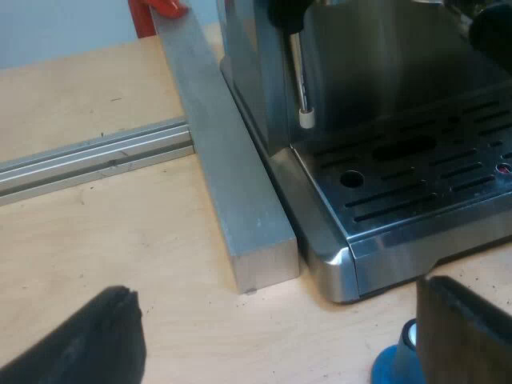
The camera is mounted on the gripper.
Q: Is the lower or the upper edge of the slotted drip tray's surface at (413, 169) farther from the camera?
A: The upper edge.
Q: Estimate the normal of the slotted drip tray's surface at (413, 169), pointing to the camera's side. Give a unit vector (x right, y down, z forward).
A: [-0.12, -0.71, -0.69]
